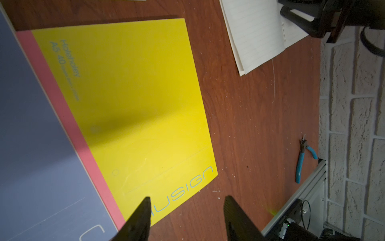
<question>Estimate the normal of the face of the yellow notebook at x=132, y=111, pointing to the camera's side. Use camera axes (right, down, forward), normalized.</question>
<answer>[0.51, 0.11, -0.85]</answer>
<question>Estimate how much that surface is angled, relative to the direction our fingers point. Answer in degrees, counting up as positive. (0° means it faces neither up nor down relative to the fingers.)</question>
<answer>19</answer>
